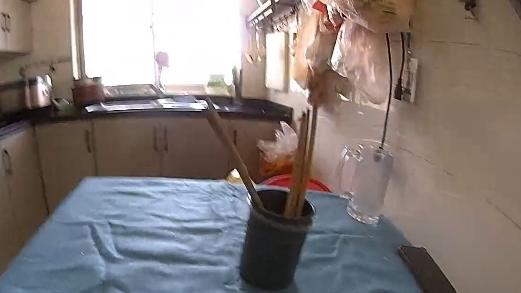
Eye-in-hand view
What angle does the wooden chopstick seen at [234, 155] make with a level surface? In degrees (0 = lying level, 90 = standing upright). 57 deg.
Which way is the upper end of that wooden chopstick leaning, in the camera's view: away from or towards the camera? Towards the camera.
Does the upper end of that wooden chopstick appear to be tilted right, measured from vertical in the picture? No.
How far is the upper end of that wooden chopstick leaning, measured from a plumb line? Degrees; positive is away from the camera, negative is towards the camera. -14
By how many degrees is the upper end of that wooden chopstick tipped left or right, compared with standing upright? 31 deg left.
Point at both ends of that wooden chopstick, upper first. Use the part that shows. [203, 100] and [263, 213]
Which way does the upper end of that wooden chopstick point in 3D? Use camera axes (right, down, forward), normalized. [-0.38, -0.83, -0.41]
